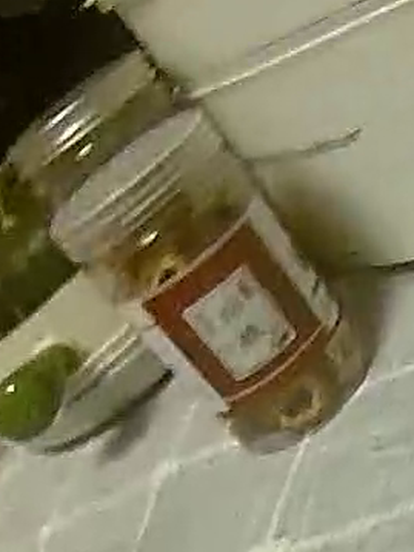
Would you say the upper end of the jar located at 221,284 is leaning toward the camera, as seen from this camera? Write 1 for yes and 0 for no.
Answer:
1
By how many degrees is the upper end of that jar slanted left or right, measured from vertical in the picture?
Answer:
Left by 38°.
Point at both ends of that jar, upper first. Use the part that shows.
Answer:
118,153 and 327,418
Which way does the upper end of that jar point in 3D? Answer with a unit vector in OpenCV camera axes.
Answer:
x=-0.60, y=-0.75, z=-0.28
